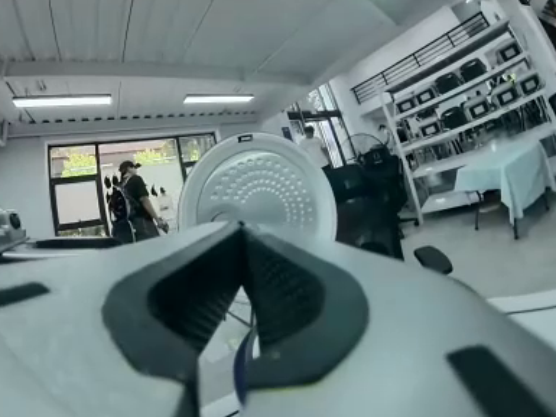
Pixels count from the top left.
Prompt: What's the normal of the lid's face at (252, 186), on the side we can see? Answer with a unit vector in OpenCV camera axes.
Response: [0.50, 0.10, -0.86]

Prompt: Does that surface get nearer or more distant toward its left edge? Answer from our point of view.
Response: nearer

